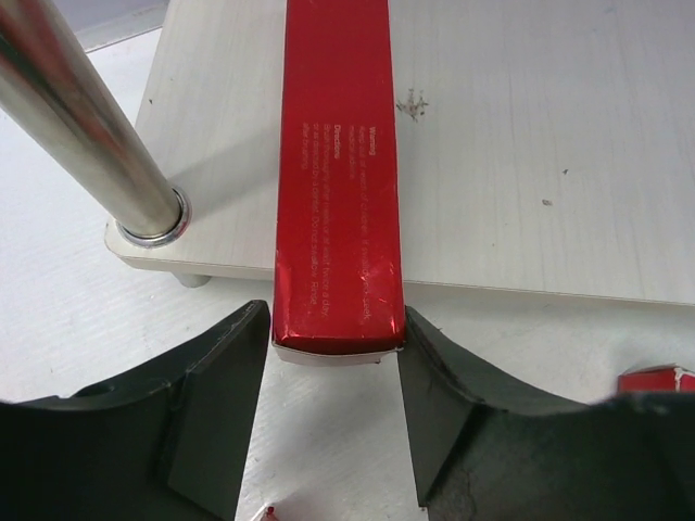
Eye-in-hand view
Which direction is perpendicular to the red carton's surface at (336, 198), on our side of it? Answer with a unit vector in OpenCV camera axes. (0.06, -0.29, -0.95)
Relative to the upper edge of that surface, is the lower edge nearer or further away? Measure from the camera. nearer
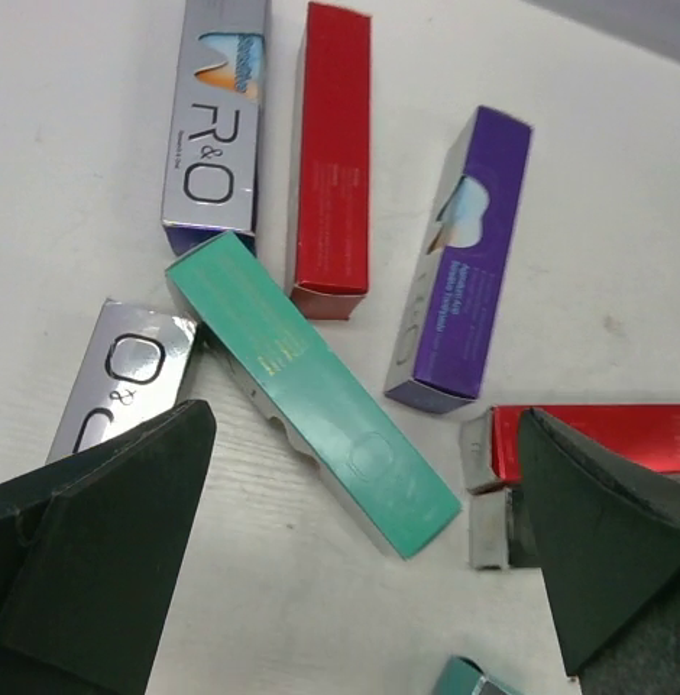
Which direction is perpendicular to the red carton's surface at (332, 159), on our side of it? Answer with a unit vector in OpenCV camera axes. (0.18, -0.28, -0.94)
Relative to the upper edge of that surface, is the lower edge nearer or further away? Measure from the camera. nearer
